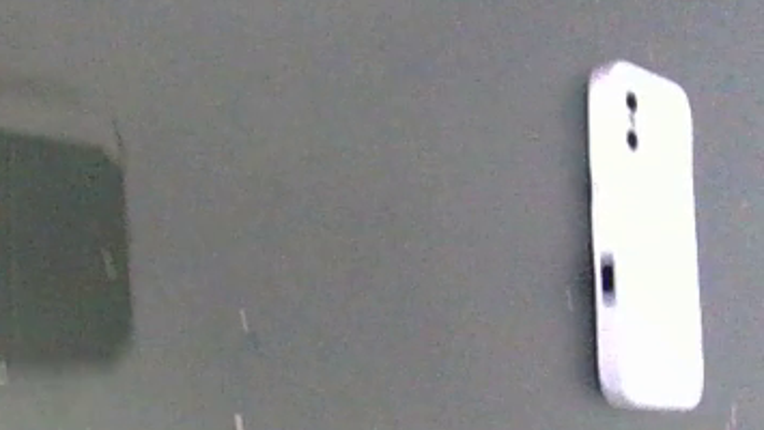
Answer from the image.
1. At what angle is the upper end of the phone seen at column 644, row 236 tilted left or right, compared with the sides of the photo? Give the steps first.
Ends: upper column 633, row 59; lower column 654, row 409
Result: 3° left
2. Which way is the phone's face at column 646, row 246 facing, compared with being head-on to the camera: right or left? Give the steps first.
Normal (right, down, forward): [0.76, -0.17, -0.63]
Result: Right
